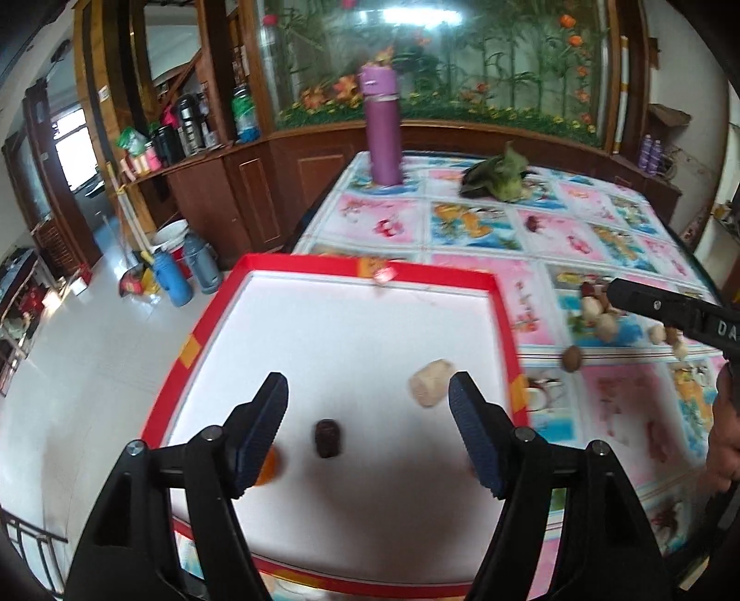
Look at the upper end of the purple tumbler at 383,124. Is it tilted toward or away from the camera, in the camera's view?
Toward.
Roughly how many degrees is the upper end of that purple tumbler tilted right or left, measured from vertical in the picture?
5° left.
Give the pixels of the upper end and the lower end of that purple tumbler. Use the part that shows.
377,64 and 387,186
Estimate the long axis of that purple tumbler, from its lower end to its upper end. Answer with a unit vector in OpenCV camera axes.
[-0.09, -0.69, -0.72]
